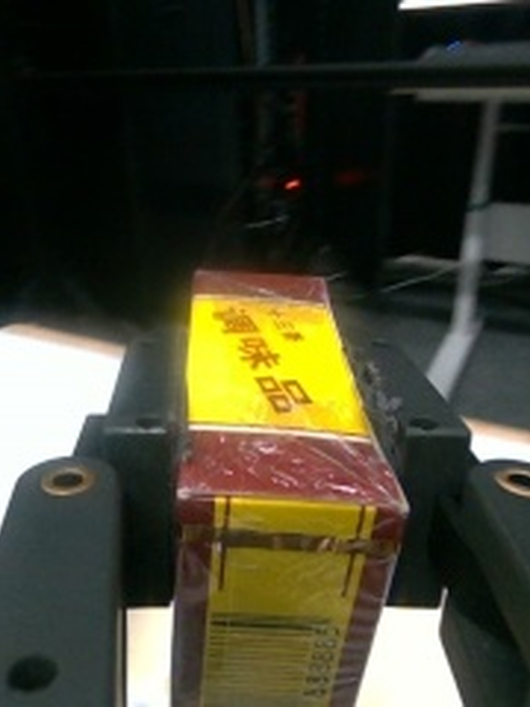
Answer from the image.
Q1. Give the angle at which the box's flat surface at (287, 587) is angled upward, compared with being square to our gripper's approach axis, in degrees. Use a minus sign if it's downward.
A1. -10

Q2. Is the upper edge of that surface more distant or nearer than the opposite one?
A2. Nearer.

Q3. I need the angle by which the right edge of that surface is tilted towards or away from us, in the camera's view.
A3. Away by 8 degrees.

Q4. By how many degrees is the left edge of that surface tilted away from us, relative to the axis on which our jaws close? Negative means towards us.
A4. 1

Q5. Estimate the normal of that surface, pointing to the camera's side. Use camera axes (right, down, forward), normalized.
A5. (0.08, 0.46, -0.88)

